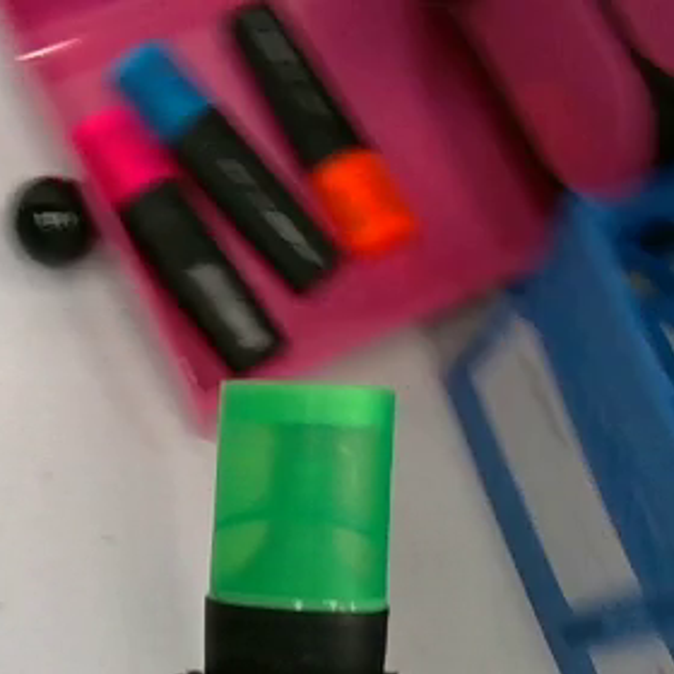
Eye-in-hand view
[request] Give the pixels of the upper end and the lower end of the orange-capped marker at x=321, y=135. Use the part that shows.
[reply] x=240, y=8 and x=394, y=251
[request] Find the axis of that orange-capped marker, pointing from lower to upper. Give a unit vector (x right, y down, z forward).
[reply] (-0.51, -0.80, 0.30)
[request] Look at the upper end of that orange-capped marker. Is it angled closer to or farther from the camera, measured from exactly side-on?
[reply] Farther.
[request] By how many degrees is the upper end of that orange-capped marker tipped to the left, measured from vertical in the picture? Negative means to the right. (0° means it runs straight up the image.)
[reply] 32
